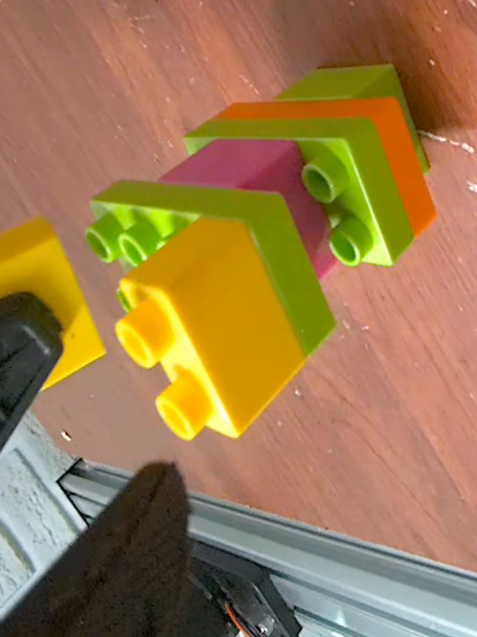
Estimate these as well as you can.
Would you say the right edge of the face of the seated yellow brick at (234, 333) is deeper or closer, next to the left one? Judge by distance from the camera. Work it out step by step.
Normal (right, down, forward): x=0.59, y=0.11, z=-0.80
Result: Deeper

